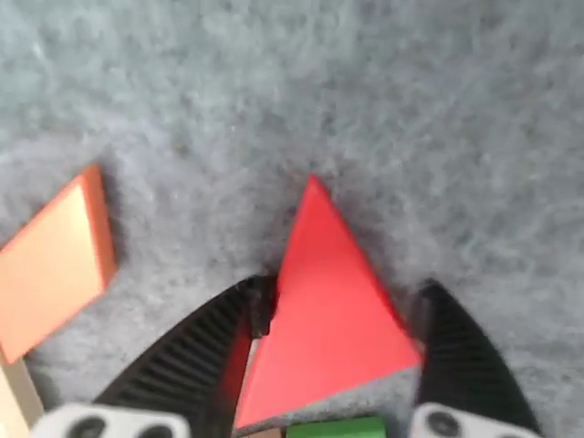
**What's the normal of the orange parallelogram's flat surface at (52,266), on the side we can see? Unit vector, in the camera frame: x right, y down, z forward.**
(-0.06, 0.48, -0.88)

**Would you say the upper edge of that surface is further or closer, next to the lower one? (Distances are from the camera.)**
closer

